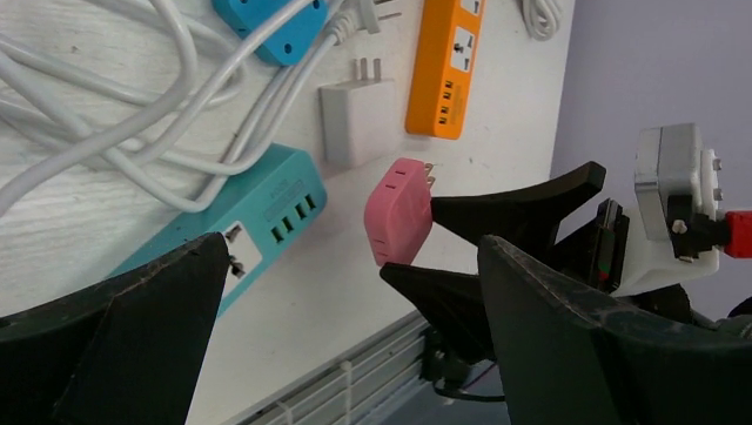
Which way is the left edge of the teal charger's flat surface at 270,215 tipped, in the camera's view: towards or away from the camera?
towards
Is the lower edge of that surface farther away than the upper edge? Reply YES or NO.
YES
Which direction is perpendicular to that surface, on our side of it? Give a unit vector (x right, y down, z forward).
x=0.77, y=0.23, z=-0.59
